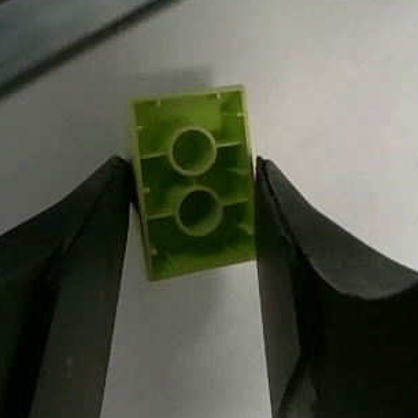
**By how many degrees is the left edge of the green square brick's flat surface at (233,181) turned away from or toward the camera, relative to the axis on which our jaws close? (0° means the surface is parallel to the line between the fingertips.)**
10° toward the camera.

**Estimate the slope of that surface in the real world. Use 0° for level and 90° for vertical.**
5°.

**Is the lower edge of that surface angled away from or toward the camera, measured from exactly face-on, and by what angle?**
7° away from the camera.

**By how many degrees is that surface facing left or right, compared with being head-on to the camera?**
12° right.

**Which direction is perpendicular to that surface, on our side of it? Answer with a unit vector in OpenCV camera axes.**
(0.17, 0.17, -0.97)

